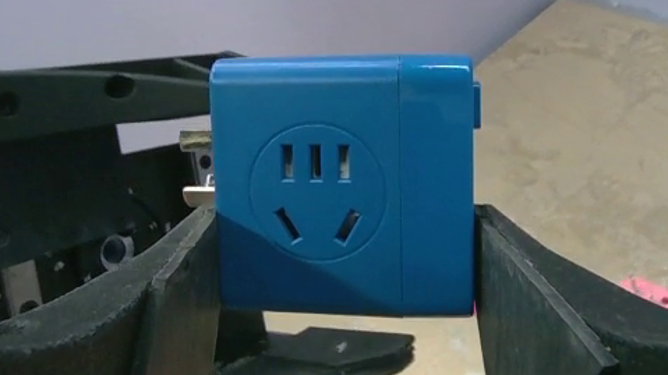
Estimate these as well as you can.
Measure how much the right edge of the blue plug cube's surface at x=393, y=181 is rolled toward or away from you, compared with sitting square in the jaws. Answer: 6° toward
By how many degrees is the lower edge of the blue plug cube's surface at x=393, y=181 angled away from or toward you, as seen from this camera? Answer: 7° away
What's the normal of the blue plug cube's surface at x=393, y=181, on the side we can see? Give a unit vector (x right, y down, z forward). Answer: [-0.15, 0.13, -0.98]
